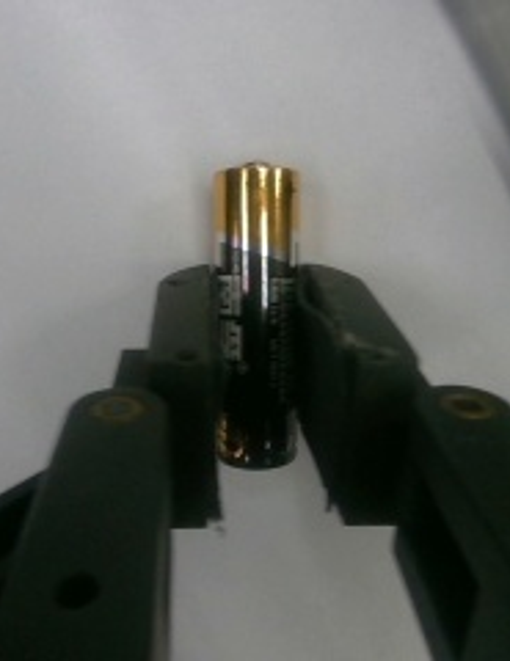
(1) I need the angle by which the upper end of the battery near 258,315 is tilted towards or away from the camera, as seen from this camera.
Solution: 6 degrees towards.
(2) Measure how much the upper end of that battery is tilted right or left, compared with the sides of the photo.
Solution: 0 degrees.
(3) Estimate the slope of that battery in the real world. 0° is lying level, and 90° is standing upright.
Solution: 1 degree.
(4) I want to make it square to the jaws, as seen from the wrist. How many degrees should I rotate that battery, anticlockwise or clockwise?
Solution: Turn it 1 degree clockwise.
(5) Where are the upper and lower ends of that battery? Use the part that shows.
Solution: 257,163 and 258,466
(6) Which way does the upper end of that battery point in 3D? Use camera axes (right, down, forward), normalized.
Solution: x=0.00, y=-0.99, z=-0.13
